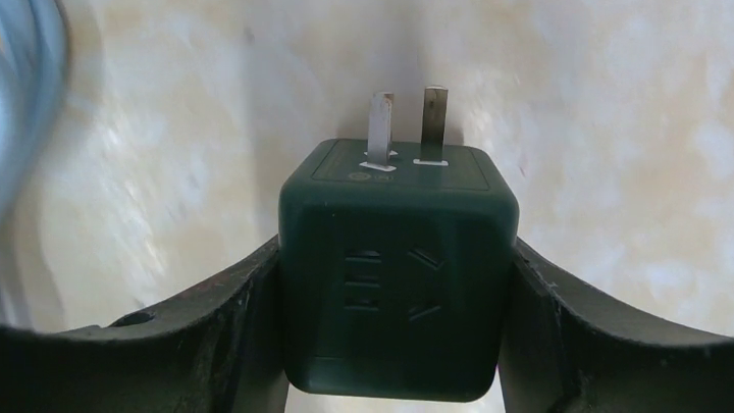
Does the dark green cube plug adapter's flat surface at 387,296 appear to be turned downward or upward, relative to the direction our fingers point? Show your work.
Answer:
Normal (right, down, forward): (-0.09, 0.33, -0.94)
Fingers: (0.06, -0.81, 0.58)
Result: Upward
